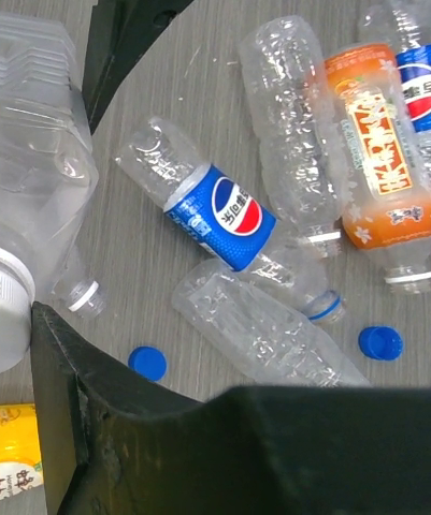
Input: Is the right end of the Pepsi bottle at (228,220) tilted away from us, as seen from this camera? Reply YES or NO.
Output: YES
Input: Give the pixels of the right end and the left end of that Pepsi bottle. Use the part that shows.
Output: (340,318) and (131,136)
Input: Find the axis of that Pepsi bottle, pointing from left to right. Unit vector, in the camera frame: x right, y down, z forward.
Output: [0.68, 0.66, 0.33]
